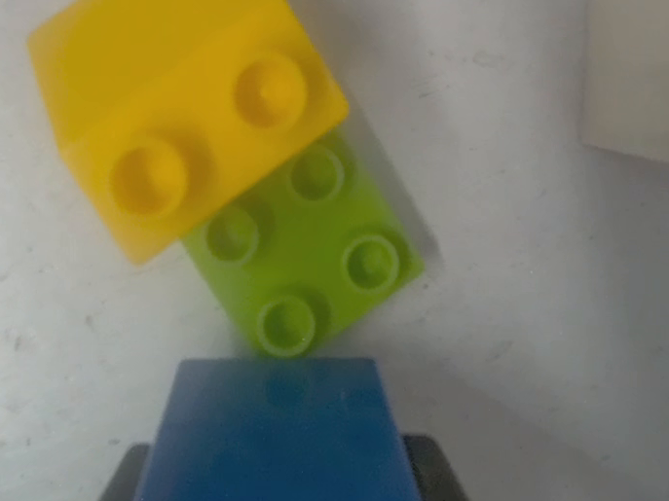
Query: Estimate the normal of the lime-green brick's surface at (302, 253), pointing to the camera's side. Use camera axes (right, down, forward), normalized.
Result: (0.27, 0.28, -0.92)
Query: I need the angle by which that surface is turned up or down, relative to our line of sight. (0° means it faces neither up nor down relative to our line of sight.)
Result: 17° down
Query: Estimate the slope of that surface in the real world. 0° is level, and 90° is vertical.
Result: 2°
